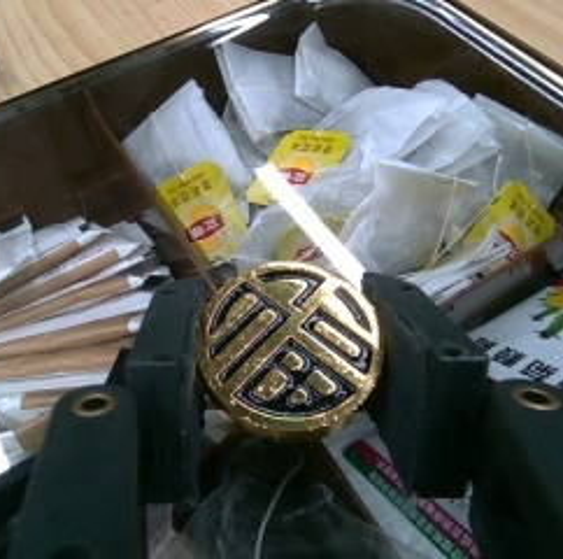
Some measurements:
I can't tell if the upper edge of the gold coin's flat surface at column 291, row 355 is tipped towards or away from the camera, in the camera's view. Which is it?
away
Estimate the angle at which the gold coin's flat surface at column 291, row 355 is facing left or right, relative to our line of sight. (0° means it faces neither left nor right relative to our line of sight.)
0 deg
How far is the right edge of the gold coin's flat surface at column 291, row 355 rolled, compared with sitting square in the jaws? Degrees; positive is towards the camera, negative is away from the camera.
5
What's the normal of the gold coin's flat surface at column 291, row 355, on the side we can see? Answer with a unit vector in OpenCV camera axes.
x=-0.02, y=-0.54, z=-0.84
